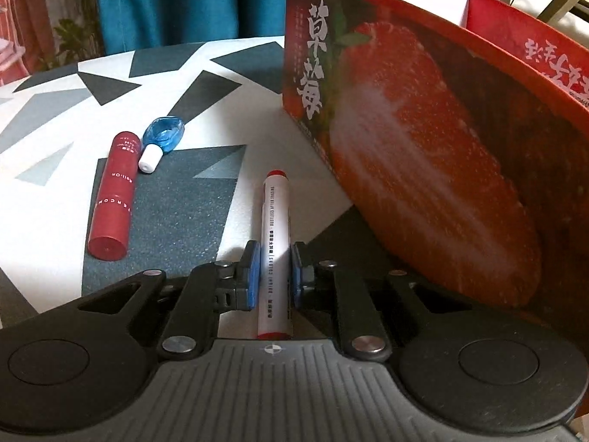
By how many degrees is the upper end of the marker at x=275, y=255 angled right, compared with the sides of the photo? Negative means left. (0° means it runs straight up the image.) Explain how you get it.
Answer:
Ends: upper x=275, y=170; lower x=274, y=339
Result: 0
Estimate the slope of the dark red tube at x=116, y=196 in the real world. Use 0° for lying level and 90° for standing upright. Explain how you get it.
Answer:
Ends: lower x=105, y=260; upper x=130, y=132
Axis, upper to lower (right, down, forward): [0.25, 0.75, -0.61]
Up: [0.07, -0.64, -0.76]
Result: 0 deg.
